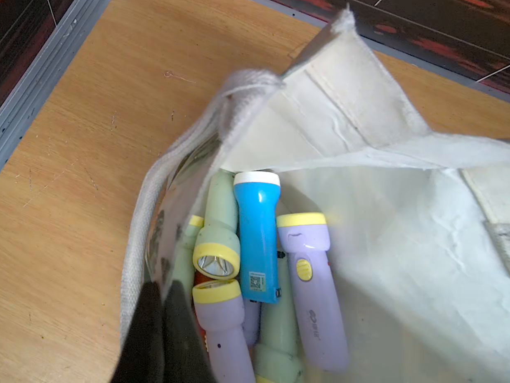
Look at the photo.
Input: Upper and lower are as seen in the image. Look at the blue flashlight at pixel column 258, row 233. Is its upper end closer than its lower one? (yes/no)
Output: yes
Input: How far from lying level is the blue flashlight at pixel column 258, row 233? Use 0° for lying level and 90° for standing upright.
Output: 23 deg
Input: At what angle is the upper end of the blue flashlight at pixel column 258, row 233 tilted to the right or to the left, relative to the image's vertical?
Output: 1 deg to the left
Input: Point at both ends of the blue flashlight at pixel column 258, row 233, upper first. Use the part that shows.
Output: column 256, row 171 and column 259, row 302
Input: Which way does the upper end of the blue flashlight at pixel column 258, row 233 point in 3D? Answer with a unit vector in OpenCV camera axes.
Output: x=0.01, y=-0.98, z=-0.18
